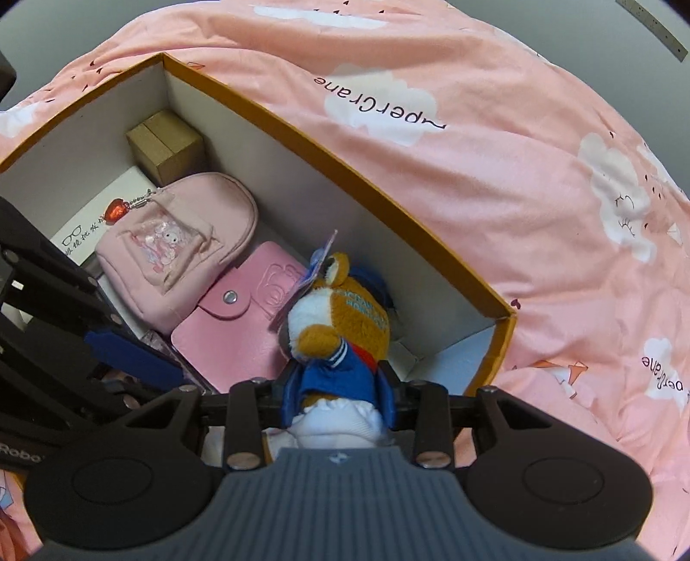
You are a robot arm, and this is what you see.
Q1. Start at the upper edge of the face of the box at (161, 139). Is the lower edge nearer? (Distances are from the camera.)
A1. Yes.

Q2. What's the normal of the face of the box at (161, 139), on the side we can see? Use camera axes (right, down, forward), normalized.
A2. x=0.21, y=-0.32, z=-0.92

